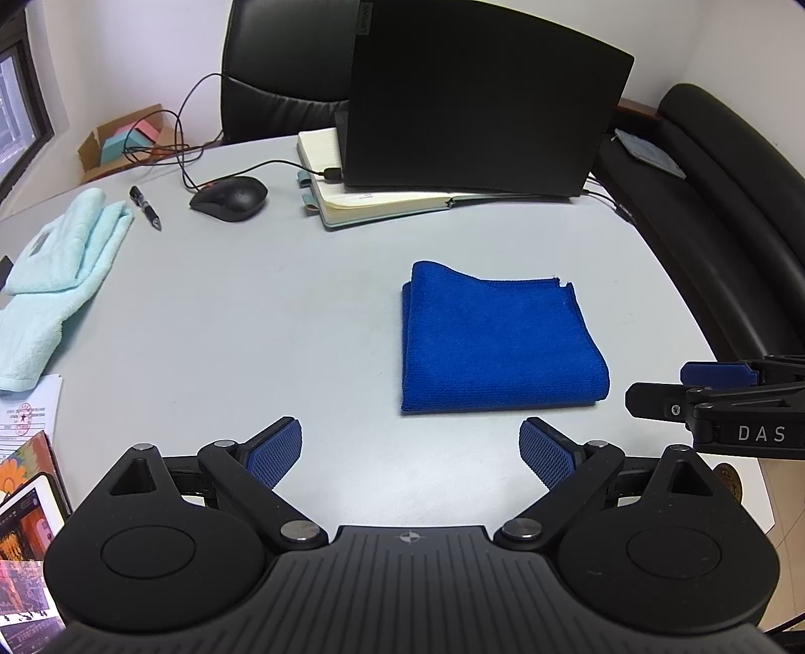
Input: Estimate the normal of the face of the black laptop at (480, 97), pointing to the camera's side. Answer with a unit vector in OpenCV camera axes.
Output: (0.21, 0.79, -0.57)
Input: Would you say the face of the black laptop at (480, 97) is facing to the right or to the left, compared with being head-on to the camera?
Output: To the right.
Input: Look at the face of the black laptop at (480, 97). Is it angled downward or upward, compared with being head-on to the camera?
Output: Downward.
